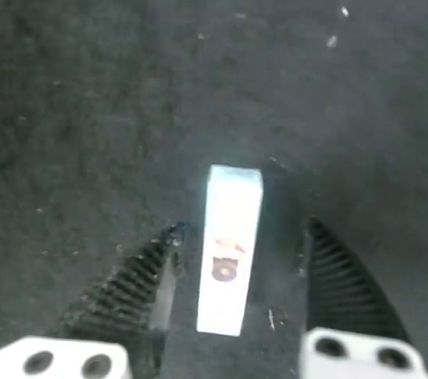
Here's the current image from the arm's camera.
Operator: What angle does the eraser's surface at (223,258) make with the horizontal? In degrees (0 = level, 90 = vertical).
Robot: 3 degrees
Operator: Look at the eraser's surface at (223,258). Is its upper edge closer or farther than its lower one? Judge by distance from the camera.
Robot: Closer
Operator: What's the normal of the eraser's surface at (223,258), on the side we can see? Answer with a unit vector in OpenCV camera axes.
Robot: x=-0.02, y=0.45, z=-0.89
